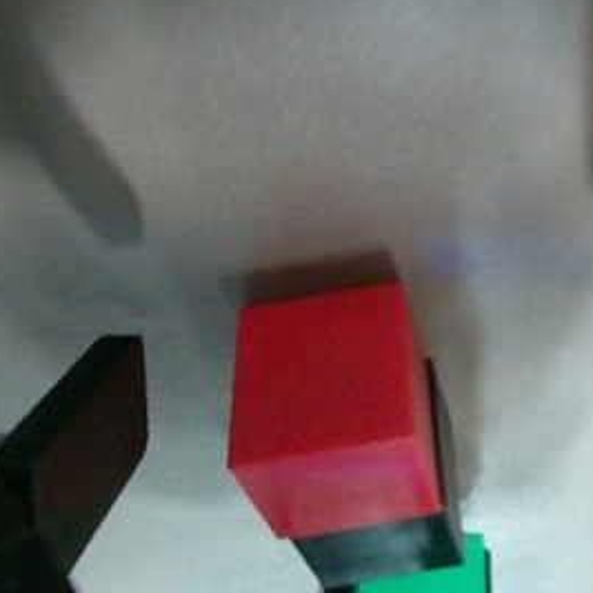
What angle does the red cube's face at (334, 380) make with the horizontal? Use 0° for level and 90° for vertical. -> 86 deg
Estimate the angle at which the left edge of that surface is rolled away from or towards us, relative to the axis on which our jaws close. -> away by 6 deg
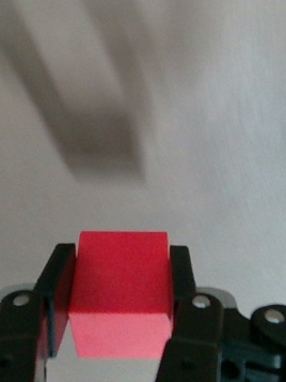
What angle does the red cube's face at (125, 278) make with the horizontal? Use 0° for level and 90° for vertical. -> 82 deg
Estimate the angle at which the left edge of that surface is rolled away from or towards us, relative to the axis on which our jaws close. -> away by 1 deg
